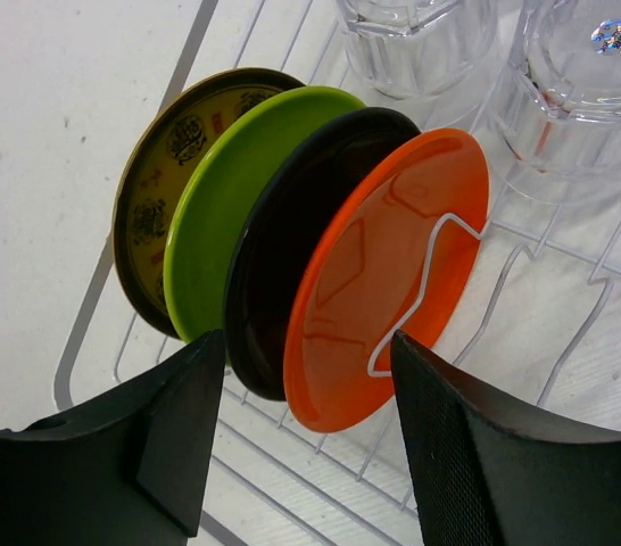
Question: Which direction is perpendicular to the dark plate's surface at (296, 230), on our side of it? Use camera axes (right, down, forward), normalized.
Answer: x=0.67, y=0.37, z=-0.65

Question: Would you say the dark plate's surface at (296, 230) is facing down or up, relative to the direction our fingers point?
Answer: up

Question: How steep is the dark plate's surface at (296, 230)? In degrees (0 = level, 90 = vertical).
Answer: 70°

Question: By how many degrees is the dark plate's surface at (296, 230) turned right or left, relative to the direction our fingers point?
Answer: 44° right

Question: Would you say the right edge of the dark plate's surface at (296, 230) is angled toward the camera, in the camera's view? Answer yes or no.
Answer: no

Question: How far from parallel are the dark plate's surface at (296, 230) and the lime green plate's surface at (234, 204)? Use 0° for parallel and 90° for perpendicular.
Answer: 5°

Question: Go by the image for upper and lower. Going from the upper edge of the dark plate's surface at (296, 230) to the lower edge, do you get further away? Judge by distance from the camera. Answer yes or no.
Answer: yes

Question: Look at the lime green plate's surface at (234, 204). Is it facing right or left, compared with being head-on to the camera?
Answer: right

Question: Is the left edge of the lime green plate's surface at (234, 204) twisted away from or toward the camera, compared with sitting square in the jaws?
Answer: toward

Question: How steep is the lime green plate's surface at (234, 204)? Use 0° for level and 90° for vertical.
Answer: 74°

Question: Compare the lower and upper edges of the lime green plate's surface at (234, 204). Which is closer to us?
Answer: upper

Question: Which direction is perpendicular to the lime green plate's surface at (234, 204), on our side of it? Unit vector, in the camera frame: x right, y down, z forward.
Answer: x=0.70, y=0.41, z=-0.59

